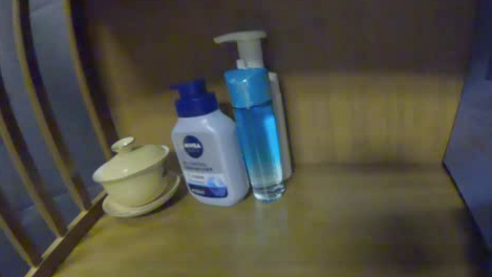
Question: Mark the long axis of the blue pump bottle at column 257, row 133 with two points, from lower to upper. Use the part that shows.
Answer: column 271, row 200 and column 244, row 68

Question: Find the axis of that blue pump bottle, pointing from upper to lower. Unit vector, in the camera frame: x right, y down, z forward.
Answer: x=0.19, y=0.91, z=0.37

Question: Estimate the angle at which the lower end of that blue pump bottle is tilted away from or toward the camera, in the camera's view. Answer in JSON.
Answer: {"direction": "away", "degrees": 23}

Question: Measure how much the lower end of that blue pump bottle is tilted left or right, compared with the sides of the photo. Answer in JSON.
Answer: {"direction": "right", "degrees": 11}

